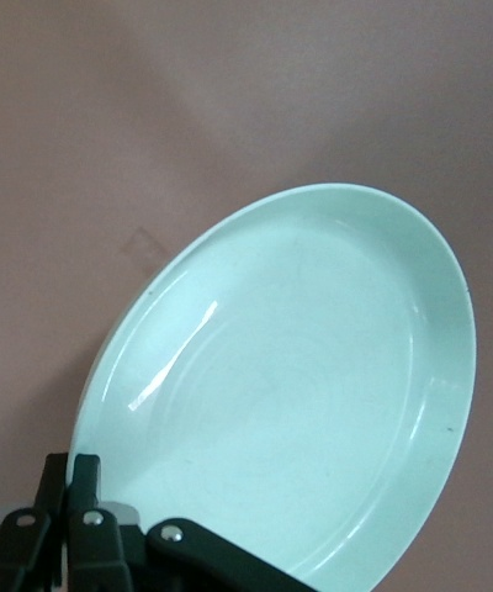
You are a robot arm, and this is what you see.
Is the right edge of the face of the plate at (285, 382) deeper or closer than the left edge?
Deeper
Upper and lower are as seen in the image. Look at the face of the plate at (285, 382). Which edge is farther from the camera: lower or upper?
The lower edge
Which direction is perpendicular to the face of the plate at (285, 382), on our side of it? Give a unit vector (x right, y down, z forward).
(0.58, 0.21, -0.79)
